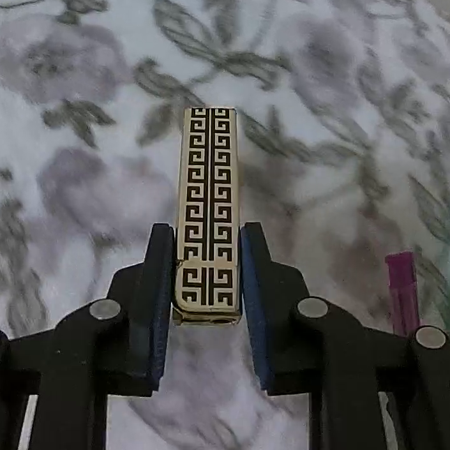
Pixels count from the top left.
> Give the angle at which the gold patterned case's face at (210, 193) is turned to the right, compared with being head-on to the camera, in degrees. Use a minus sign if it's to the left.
1
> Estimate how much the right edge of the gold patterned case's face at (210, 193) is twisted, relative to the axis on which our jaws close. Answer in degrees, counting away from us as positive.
-1
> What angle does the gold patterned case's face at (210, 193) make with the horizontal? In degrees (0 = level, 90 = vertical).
25°.
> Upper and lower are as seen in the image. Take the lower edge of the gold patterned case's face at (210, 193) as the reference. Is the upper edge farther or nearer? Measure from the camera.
Farther.
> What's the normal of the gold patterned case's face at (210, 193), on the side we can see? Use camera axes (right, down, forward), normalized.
[0.05, -0.41, -0.91]
